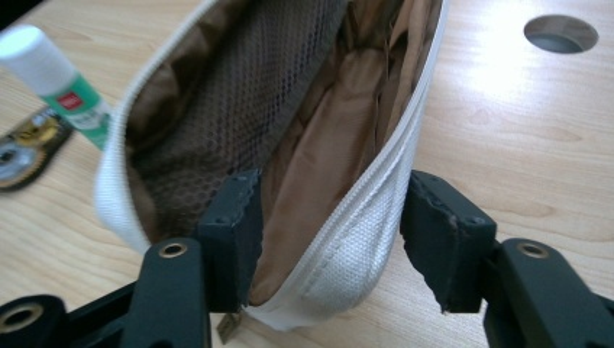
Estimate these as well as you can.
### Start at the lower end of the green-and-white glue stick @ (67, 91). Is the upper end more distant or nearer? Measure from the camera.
Nearer.

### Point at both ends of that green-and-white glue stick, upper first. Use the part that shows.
(10, 28) and (112, 142)

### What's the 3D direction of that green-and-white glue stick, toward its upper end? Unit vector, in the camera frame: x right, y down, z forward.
[-0.11, -0.60, -0.79]

